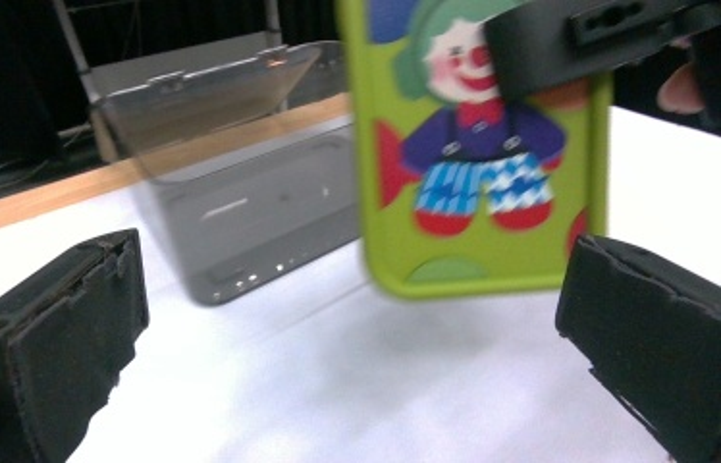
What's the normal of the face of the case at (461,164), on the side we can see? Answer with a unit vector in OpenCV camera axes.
(0.05, 0.19, -0.98)
